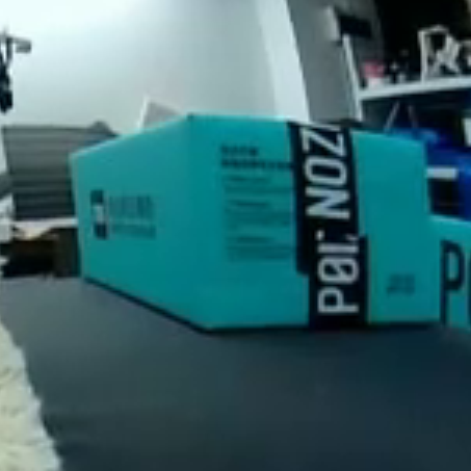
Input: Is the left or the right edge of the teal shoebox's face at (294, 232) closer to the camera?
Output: The left edge
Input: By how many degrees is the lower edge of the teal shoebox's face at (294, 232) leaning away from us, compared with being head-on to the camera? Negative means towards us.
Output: 4
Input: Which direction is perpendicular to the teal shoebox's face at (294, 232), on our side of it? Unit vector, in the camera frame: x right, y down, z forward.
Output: [0.47, 0.05, -0.88]
